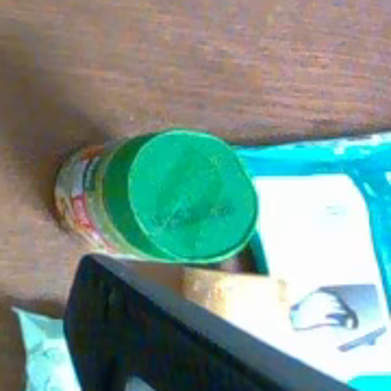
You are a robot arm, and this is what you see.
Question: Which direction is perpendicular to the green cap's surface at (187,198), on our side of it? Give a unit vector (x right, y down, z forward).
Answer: x=0.52, y=-0.06, z=-0.85

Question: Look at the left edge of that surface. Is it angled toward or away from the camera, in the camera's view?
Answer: toward

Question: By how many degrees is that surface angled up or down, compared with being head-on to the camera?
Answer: 4° up

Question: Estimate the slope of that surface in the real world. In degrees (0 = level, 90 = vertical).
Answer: 2°

